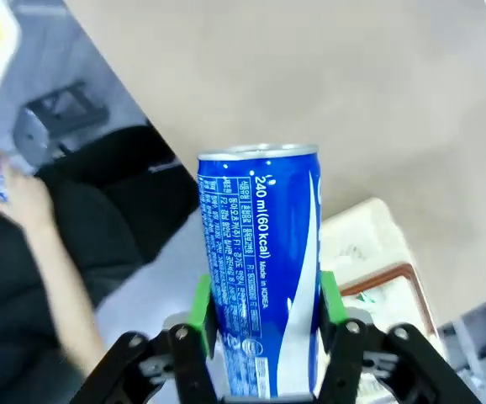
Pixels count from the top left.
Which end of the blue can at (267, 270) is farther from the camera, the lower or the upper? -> lower
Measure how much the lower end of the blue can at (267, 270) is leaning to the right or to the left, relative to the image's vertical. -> right by 4°
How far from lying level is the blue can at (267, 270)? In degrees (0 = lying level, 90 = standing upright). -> 12°
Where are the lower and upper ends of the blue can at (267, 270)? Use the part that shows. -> (277, 397) and (258, 144)
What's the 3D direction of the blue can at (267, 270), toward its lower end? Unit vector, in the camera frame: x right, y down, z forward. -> [0.08, 0.98, 0.17]
